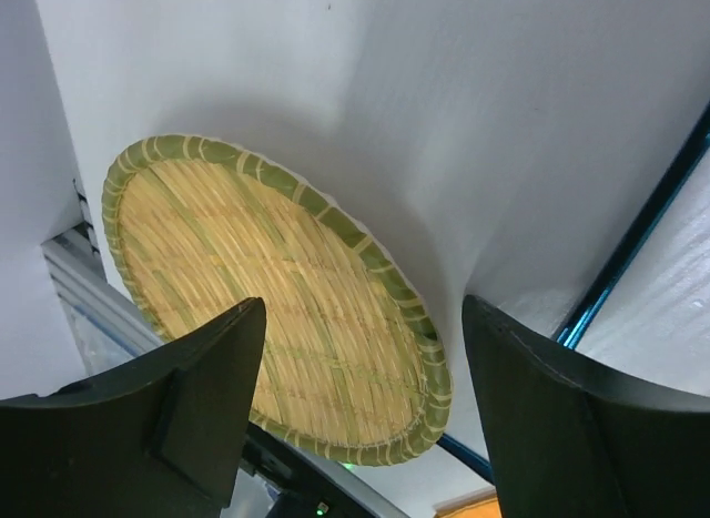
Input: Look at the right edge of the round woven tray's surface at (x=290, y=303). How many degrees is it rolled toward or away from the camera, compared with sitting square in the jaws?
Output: Toward by 25 degrees.
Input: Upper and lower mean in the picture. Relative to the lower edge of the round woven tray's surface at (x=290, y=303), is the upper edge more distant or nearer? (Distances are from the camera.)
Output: Nearer.
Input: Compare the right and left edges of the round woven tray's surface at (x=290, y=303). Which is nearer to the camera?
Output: Right.
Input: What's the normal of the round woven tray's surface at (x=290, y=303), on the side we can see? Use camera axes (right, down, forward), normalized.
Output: (-0.44, 0.54, -0.72)
